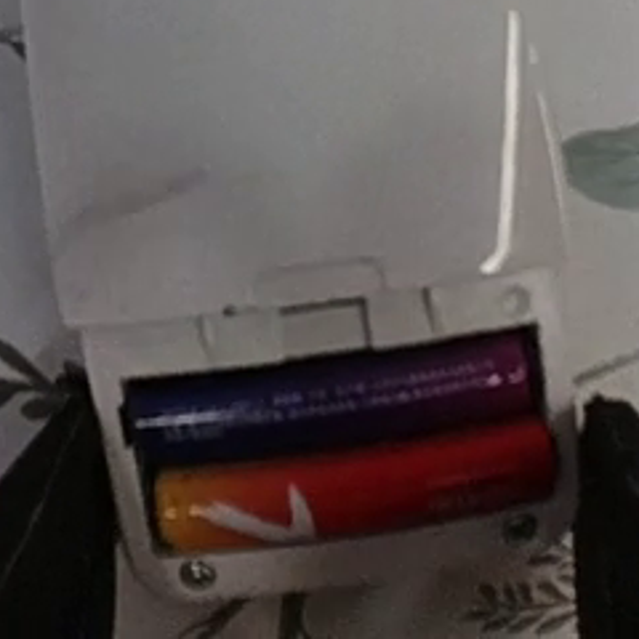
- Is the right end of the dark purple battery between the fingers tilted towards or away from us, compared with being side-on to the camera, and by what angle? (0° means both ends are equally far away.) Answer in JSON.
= {"direction": "towards", "degrees": 1}
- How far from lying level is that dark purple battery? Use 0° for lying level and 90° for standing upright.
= 0 deg
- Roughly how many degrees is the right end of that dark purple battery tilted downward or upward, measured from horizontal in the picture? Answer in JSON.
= {"direction": "up", "degrees": 9}
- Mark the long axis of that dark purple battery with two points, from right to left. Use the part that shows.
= (538, 365) and (125, 432)
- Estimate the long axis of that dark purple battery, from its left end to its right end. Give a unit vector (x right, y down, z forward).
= x=0.99, y=-0.16, z=-0.01
